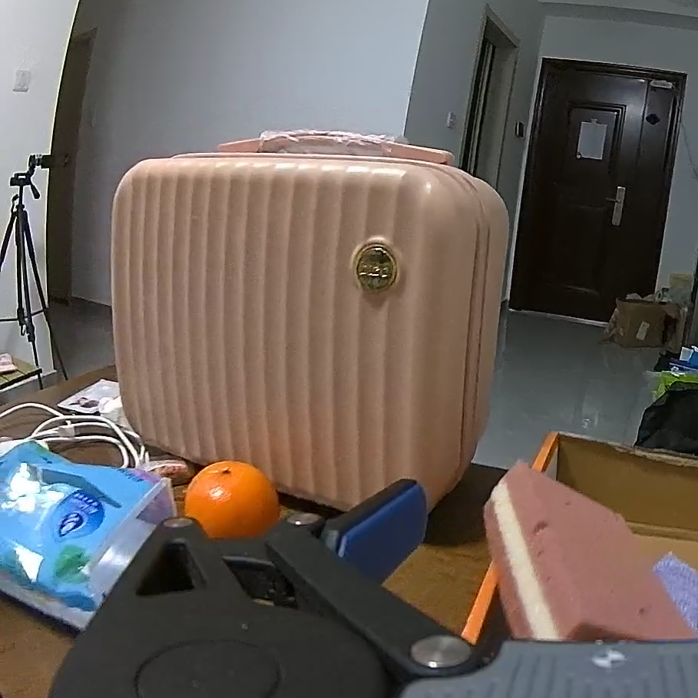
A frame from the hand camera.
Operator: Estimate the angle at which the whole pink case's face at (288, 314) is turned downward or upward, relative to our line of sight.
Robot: 12 deg down
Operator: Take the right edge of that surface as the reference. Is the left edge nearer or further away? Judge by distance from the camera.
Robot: further away
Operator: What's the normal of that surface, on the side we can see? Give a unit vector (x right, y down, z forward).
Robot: x=-0.47, y=0.23, z=-0.85
